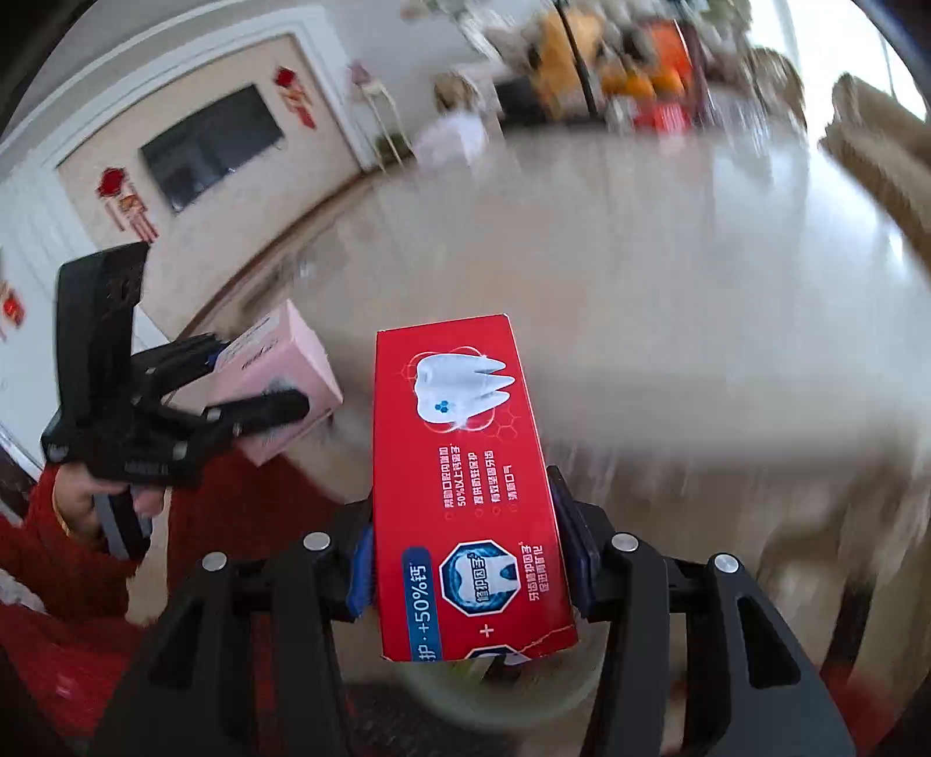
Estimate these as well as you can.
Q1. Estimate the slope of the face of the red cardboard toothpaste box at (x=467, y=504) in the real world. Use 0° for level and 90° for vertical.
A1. 16 degrees

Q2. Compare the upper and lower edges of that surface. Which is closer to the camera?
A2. lower

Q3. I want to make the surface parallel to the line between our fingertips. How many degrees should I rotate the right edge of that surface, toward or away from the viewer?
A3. turn it 3 degrees away from the viewer

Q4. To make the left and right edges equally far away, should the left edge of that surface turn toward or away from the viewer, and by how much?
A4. turn it 3 degrees toward the viewer

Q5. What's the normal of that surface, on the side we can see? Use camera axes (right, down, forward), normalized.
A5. (-0.06, -0.61, -0.79)

